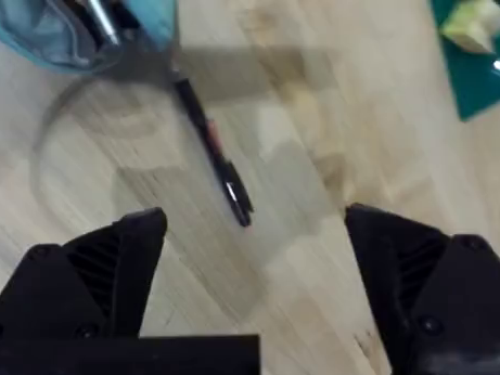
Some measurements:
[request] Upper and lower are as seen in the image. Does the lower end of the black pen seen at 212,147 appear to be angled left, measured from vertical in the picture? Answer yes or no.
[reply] no
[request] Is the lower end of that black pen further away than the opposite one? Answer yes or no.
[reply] yes
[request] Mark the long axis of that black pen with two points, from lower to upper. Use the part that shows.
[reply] 251,224 and 172,64
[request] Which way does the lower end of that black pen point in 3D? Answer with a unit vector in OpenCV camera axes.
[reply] x=0.39, y=0.84, z=0.38
